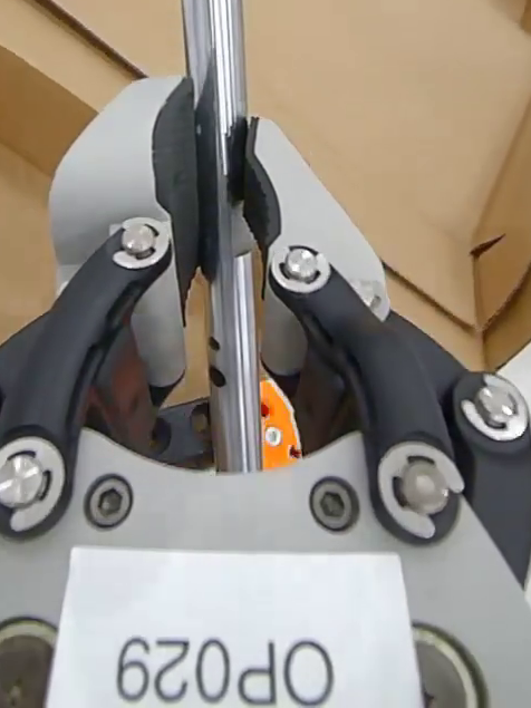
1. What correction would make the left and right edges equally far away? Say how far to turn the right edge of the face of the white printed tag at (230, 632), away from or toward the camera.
turn it 1 degree toward the camera
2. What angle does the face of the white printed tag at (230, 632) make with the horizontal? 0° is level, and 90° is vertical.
25 degrees
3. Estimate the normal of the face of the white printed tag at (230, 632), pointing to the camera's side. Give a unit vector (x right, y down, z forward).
[0.06, -0.48, -0.87]
